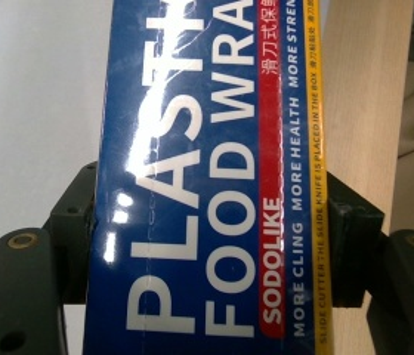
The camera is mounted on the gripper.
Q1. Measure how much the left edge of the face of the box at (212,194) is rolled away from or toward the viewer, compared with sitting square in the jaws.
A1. 2° away

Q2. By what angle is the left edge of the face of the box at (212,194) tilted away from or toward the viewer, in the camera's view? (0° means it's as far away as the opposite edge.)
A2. 6° toward

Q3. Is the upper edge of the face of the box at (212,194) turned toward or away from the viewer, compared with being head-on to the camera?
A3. away

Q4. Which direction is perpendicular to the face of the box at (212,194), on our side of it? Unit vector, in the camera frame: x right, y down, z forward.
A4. (0.09, -0.21, -0.97)

